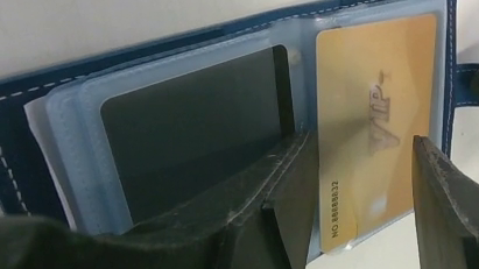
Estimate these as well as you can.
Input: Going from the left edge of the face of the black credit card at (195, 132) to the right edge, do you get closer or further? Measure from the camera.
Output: further
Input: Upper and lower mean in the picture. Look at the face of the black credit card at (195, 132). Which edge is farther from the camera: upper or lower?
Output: the lower edge
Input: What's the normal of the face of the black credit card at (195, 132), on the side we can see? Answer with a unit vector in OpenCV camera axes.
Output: (0.50, 0.31, -0.81)
